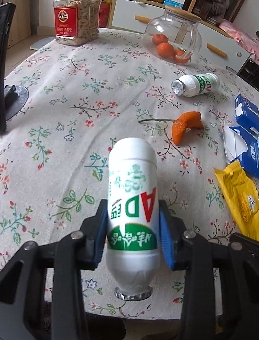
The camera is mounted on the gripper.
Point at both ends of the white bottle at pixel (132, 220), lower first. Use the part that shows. (134, 300) and (130, 137)
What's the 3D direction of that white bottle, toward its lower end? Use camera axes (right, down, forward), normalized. (0.01, 0.92, -0.39)
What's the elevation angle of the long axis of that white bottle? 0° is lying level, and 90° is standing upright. 2°
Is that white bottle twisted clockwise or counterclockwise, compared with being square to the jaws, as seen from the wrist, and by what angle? counterclockwise by 1°
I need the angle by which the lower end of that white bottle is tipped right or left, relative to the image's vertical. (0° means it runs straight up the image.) right by 1°
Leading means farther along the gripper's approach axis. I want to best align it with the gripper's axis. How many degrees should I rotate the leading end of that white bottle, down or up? turn it down by 50°
